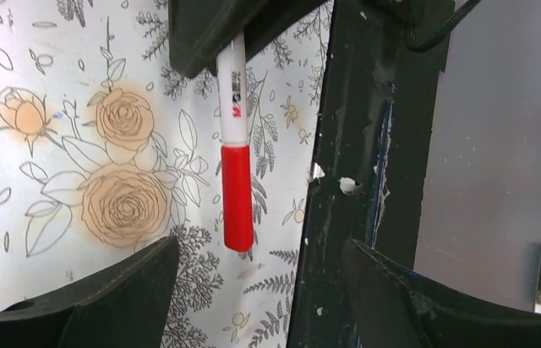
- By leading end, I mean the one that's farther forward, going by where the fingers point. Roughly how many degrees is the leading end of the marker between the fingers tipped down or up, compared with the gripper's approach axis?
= 58 degrees up
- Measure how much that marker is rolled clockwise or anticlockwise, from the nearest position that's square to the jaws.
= 0 degrees
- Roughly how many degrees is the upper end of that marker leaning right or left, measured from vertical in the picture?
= 2 degrees left
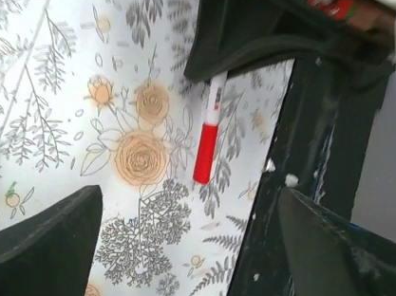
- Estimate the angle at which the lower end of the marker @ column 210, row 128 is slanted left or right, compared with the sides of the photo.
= 10 degrees left
